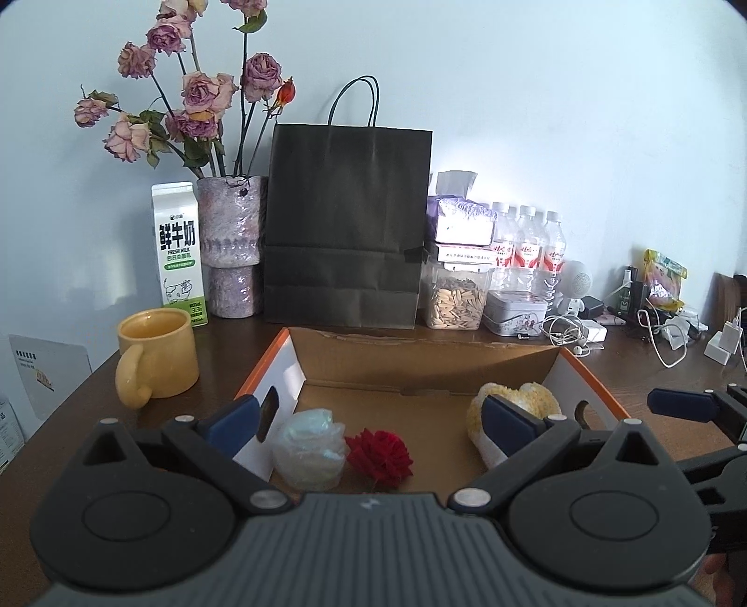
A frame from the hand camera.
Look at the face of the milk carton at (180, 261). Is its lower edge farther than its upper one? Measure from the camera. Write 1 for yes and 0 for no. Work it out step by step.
Normal (right, down, forward): [0.66, 0.27, -0.70]
Result: 1
